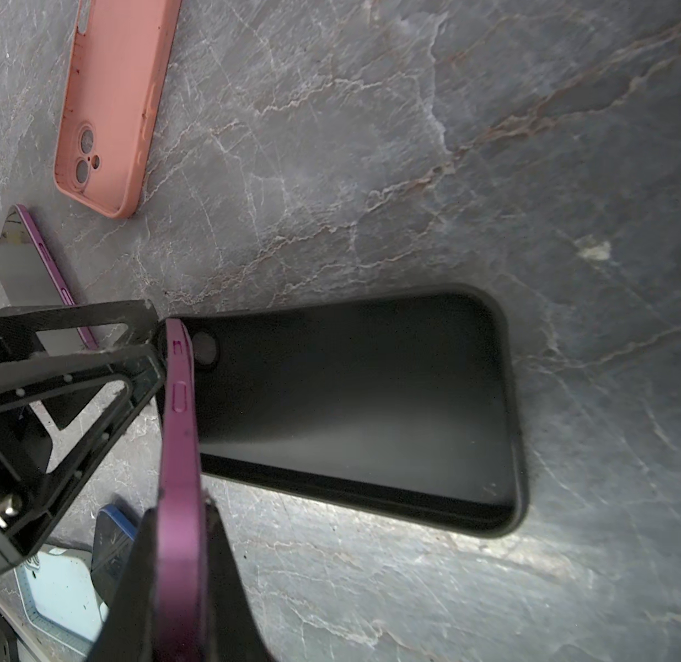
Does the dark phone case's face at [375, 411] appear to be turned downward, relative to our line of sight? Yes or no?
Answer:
Yes.
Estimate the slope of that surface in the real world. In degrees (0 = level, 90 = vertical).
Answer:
1 degree.
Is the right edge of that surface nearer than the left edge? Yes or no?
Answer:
Yes.
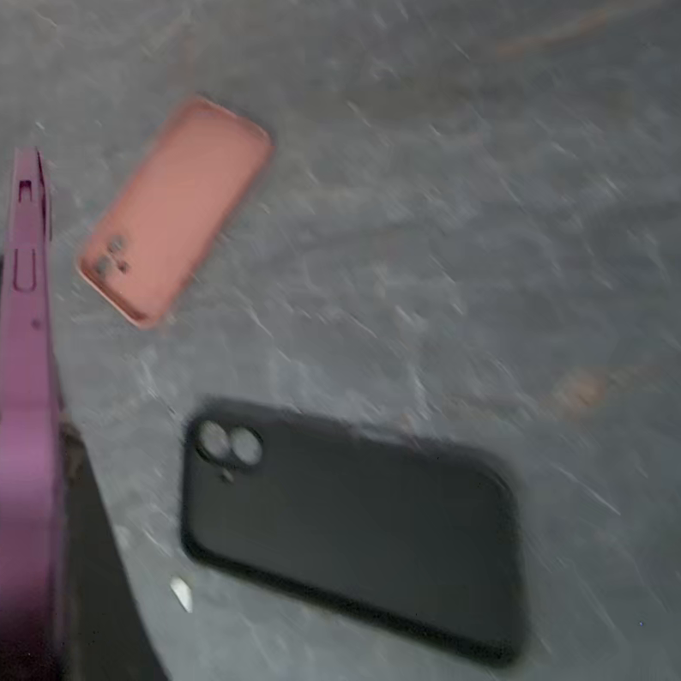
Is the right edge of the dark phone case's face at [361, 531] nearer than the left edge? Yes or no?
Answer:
Yes.
